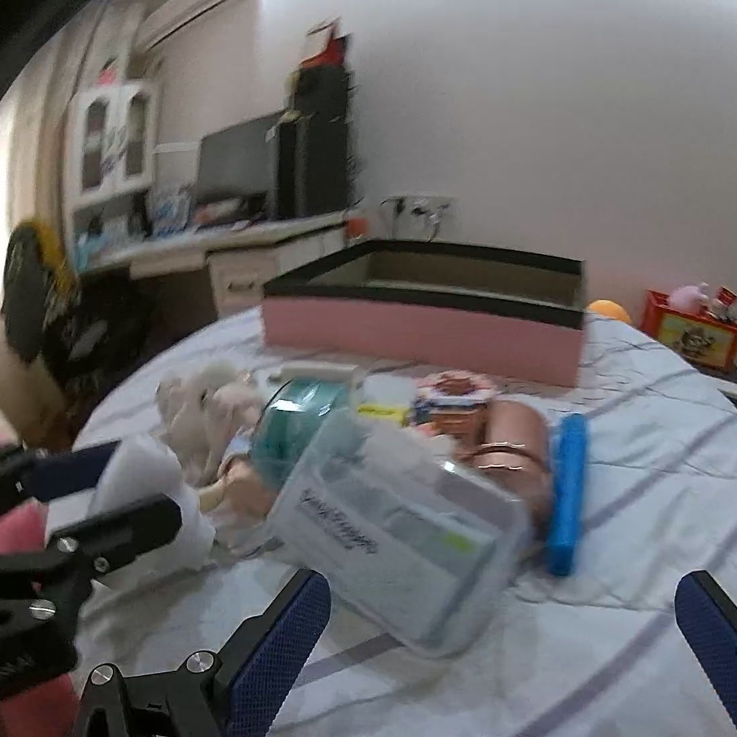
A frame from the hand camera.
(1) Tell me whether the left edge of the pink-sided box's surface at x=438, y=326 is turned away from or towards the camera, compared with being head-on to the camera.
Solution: Away
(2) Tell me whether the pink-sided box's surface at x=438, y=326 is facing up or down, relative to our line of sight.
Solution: Down
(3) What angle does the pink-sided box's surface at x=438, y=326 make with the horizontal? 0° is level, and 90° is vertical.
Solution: 86°
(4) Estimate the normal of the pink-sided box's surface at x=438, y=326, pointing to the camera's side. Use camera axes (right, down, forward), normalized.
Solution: x=-0.43, y=0.36, z=-0.83
